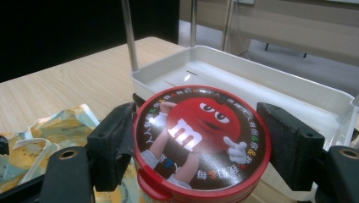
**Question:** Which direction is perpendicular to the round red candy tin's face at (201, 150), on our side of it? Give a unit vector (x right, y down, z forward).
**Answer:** x=0.06, y=-0.71, z=-0.71

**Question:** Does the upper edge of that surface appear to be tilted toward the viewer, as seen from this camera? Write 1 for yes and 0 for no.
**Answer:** 0

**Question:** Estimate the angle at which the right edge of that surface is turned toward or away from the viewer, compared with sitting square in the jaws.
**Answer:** 3° away

